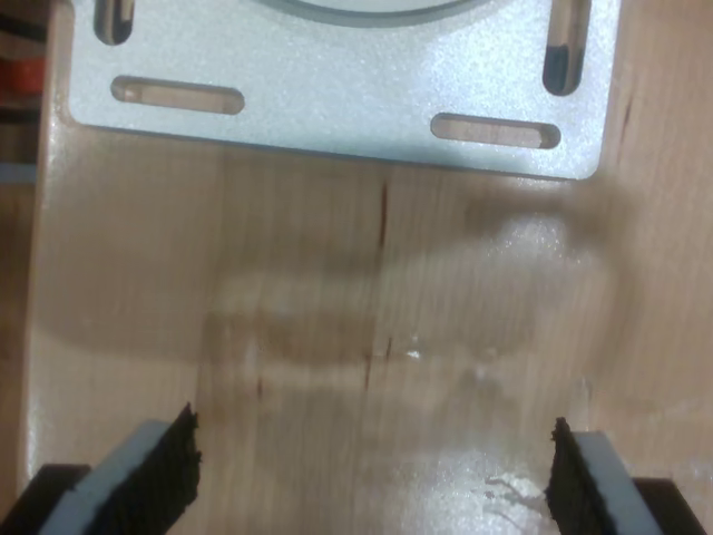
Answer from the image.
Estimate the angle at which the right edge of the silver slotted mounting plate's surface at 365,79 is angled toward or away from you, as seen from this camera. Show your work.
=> Normal (right, down, forward): [-0.01, 0.12, -0.99]
Result: 0°
